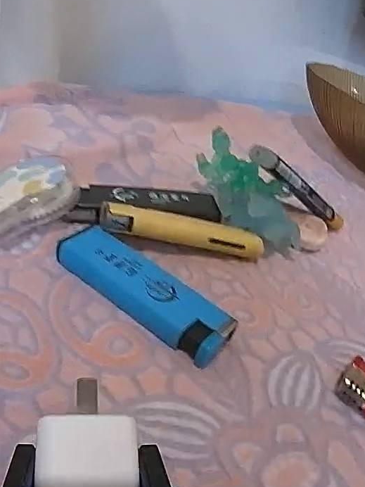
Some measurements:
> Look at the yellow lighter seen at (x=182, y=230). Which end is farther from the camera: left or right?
the right end
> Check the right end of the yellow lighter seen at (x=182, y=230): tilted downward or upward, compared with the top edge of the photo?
down
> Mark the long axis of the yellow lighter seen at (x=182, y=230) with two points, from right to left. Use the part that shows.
(x=264, y=249) and (x=99, y=215)
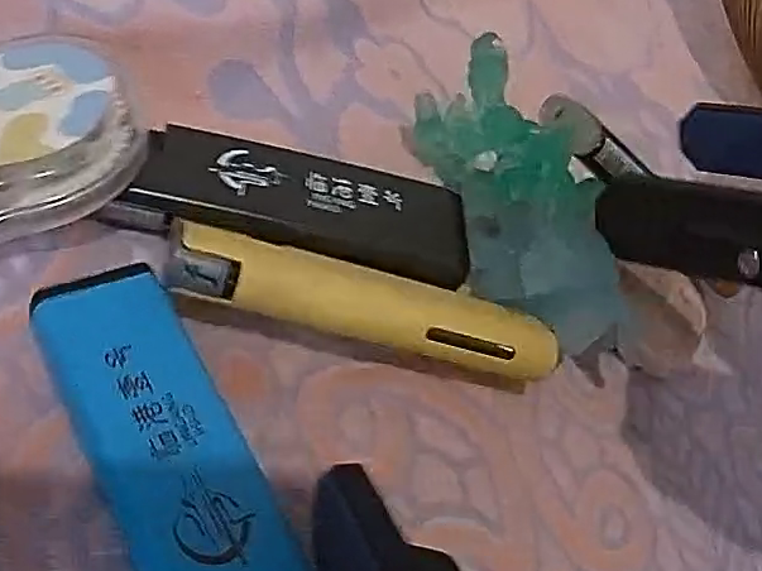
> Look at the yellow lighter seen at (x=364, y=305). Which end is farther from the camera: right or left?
the right end
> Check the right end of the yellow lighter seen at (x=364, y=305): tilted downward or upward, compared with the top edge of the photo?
down
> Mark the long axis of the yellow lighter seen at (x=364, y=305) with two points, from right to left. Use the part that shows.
(x=558, y=361) and (x=167, y=251)
